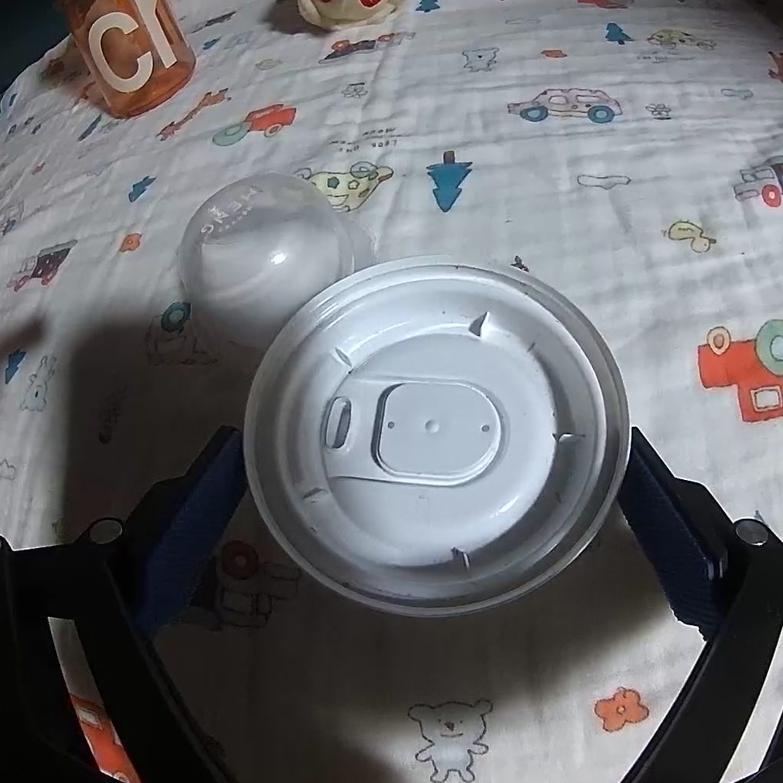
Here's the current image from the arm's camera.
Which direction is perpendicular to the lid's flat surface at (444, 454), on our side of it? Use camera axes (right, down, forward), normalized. x=-0.14, y=-0.39, z=-0.91
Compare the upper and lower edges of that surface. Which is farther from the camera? upper
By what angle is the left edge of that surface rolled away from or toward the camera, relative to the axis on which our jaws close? 5 deg away
